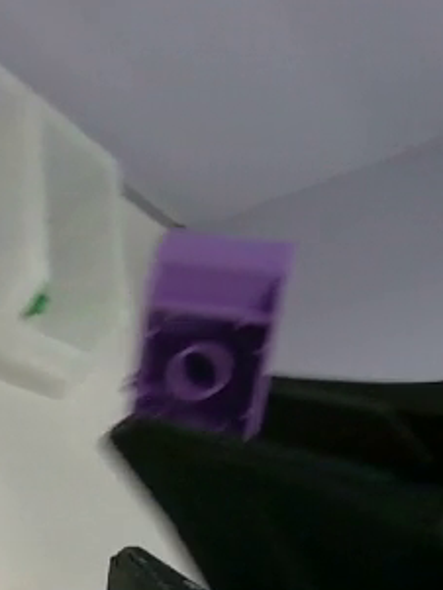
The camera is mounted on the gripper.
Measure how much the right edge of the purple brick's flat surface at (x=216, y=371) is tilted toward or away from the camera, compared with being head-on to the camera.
3 deg toward the camera.

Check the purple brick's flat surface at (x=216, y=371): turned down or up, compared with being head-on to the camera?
Down.

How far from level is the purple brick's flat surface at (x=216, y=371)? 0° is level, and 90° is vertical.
74 deg.

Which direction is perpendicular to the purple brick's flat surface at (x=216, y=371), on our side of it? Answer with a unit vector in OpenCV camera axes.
x=-0.04, y=0.11, z=-0.99

